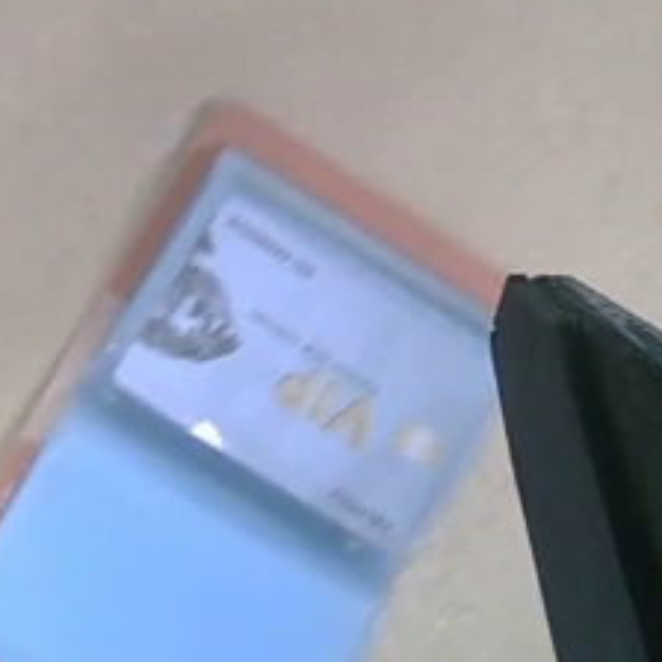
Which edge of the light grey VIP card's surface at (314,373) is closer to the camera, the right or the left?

Left.

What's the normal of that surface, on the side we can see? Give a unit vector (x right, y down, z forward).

x=0.28, y=0.14, z=-0.95

